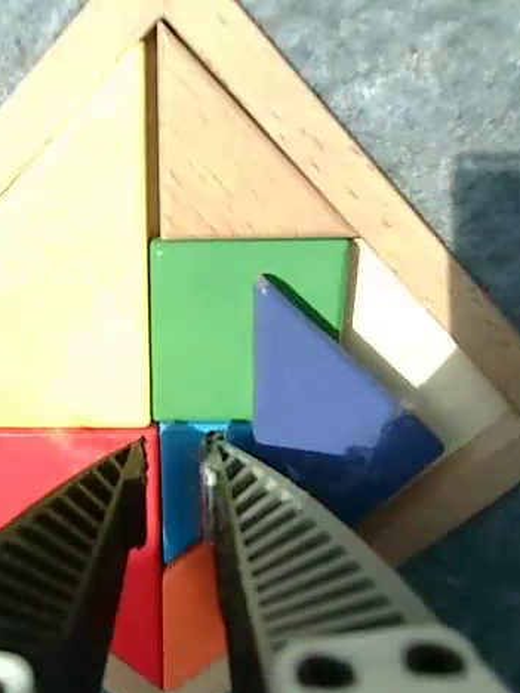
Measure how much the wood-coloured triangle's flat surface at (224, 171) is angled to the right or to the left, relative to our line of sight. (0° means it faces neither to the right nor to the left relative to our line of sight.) 2 degrees right
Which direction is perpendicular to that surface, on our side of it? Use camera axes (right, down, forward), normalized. [0.09, 0.35, -0.93]
